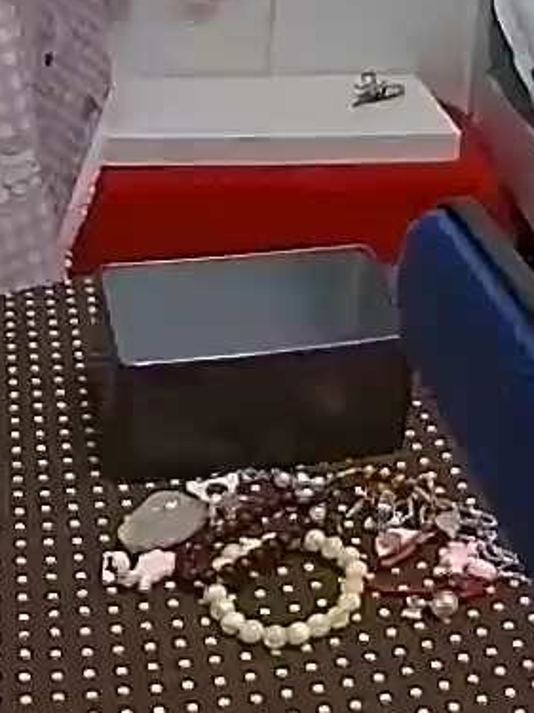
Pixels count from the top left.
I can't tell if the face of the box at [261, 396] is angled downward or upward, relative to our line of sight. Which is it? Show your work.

Normal (right, down, forward): x=0.25, y=0.52, z=-0.82
Result: down

